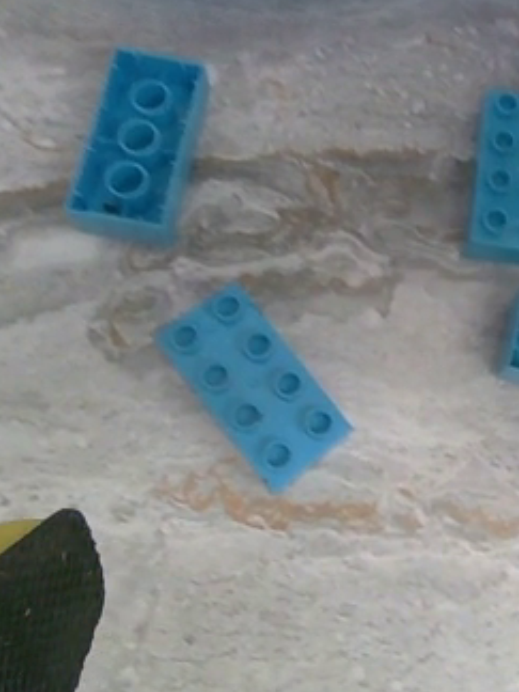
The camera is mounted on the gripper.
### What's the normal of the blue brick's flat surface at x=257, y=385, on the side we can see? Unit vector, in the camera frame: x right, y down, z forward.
(-0.02, -0.24, -0.97)

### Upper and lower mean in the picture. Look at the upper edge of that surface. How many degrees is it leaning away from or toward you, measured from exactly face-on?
Away by 11°.

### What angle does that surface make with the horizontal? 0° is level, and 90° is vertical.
2°.

